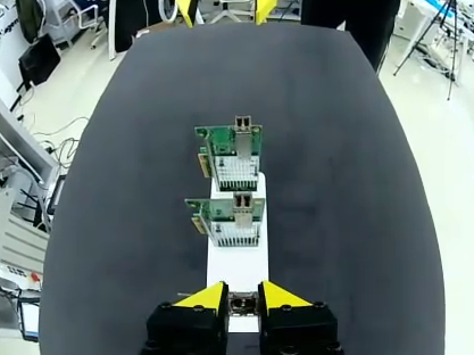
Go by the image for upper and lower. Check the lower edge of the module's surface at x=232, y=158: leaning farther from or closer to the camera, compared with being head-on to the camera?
farther

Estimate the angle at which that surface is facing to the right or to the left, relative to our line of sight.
left by 7°

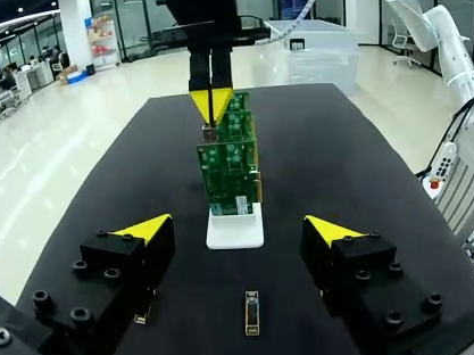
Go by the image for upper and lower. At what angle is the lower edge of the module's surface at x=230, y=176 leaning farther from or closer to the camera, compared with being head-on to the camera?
farther by 39°

